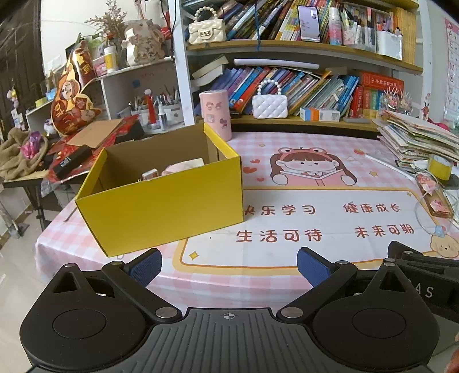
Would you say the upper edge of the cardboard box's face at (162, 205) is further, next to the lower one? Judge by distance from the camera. no
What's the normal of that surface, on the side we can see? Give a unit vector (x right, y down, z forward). (0.32, 0.50, -0.81)
